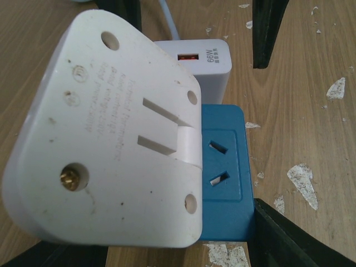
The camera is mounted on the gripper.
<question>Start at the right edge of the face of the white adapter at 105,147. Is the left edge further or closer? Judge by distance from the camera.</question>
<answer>closer</answer>
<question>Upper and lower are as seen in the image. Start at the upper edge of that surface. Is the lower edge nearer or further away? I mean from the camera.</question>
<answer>nearer</answer>
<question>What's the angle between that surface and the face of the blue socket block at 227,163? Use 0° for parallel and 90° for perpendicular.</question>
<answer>49°</answer>
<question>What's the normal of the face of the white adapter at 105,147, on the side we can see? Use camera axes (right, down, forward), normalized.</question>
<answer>[0.73, -0.24, -0.64]</answer>
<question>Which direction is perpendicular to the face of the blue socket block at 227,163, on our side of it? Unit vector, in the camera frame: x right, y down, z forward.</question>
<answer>[-0.03, -0.46, -0.89]</answer>
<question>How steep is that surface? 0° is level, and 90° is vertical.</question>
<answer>5°</answer>
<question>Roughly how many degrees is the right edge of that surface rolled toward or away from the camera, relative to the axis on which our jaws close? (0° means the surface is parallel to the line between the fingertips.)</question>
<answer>toward the camera by 1°</answer>
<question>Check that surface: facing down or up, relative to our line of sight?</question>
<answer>up</answer>
